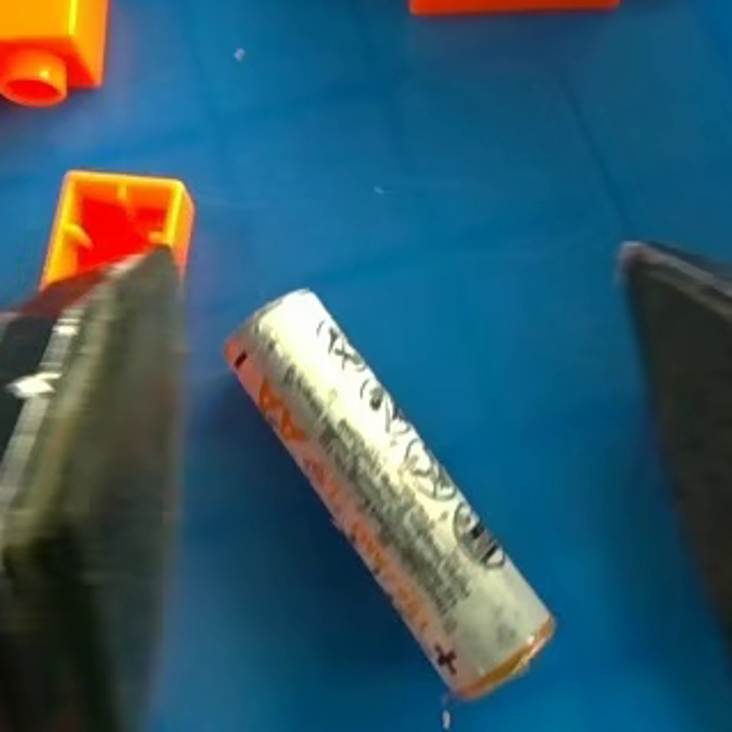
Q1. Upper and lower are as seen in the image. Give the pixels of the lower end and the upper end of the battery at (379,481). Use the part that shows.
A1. (512,678) and (263,307)

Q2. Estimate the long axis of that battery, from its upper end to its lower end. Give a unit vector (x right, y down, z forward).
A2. x=0.57, y=0.82, z=-0.06

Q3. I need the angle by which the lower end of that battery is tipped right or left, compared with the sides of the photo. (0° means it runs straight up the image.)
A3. 34 degrees right.

